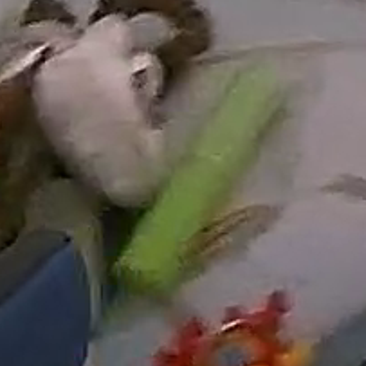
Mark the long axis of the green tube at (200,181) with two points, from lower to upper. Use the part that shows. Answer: (131,291) and (271,70)
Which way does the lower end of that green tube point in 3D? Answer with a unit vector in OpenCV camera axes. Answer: (-0.47, 0.72, -0.51)
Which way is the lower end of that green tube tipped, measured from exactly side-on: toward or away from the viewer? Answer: Toward
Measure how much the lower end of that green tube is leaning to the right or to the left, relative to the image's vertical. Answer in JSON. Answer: {"direction": "left", "degrees": 32}
